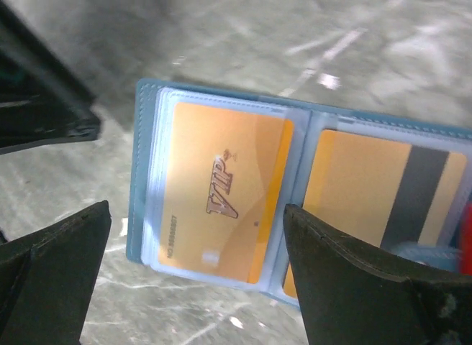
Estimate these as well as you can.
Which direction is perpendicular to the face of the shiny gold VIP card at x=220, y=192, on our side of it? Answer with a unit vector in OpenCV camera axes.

[-0.14, 0.27, -0.95]

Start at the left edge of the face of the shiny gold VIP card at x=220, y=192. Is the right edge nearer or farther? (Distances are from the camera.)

nearer

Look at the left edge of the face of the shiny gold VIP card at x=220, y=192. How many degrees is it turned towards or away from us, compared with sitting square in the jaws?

away by 13°

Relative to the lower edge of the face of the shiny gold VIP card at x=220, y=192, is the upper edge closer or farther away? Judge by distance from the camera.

closer

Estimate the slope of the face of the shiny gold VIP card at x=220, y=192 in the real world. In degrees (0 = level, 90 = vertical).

9°

